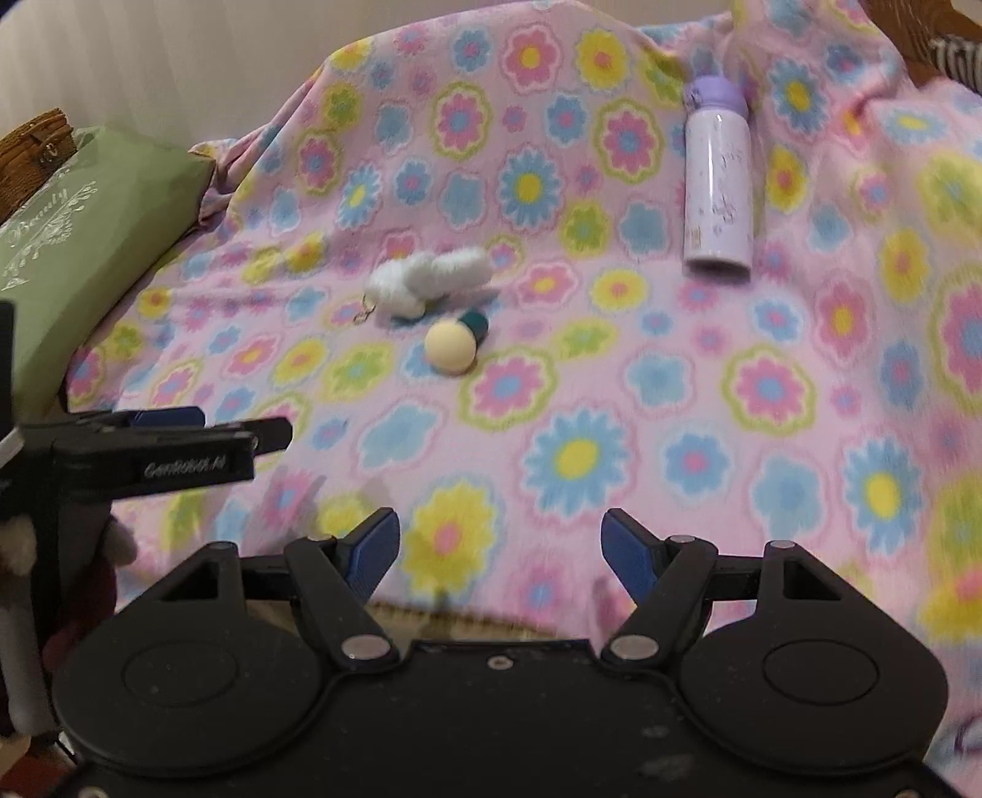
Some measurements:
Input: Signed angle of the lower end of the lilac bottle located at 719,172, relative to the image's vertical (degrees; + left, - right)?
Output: -4
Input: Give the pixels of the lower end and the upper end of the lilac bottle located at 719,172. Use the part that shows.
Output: 721,269 and 709,76
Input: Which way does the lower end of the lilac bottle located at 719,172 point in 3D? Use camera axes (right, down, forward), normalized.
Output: [-0.07, 0.99, 0.08]
